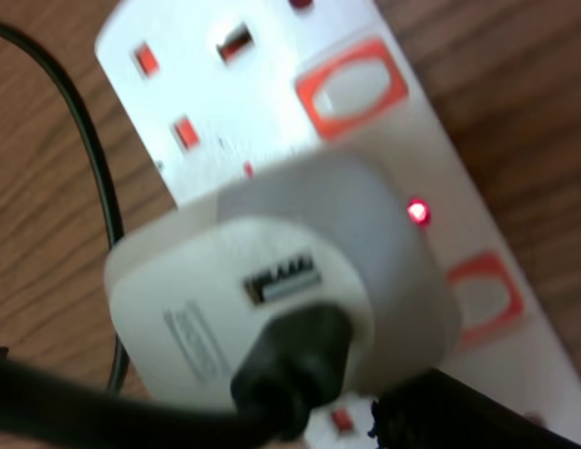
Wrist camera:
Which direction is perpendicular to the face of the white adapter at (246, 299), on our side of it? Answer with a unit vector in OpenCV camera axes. x=-0.19, y=0.21, z=-0.96
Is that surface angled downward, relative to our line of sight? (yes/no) yes
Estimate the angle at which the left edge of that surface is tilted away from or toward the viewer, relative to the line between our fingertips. 24 degrees away from the viewer
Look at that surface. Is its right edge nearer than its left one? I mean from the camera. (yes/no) yes
